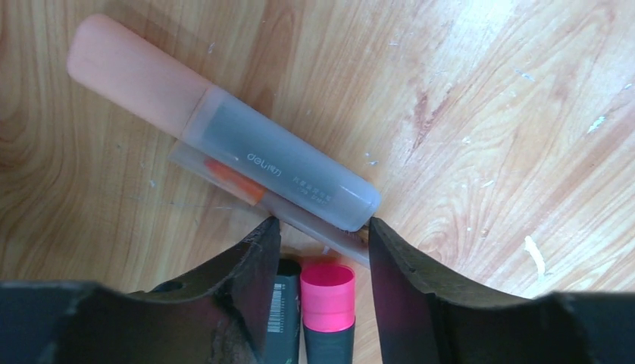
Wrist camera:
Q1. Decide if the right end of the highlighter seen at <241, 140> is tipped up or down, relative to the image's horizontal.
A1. down

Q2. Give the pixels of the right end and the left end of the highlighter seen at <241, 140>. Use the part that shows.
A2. <372, 216> and <70, 40>

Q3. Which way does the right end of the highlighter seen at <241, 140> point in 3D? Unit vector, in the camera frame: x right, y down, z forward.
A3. (0.84, 0.49, 0.25)

